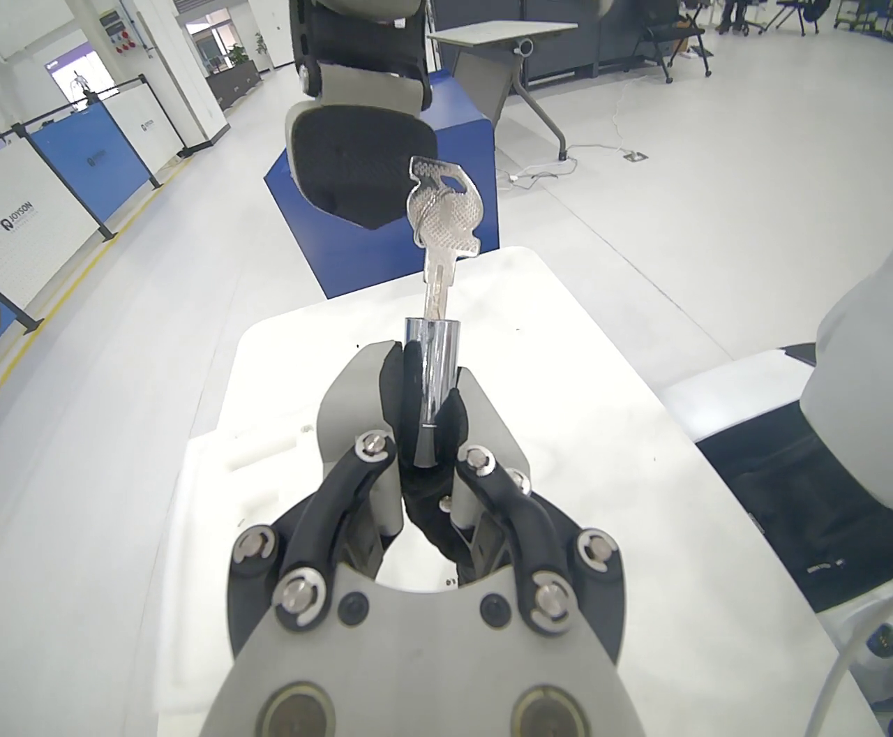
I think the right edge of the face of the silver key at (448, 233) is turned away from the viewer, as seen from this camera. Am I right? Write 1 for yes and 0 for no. 1
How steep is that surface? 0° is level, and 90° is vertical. 54 degrees
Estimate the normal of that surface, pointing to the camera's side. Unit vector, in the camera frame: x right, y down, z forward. [0.26, 0.13, -0.96]
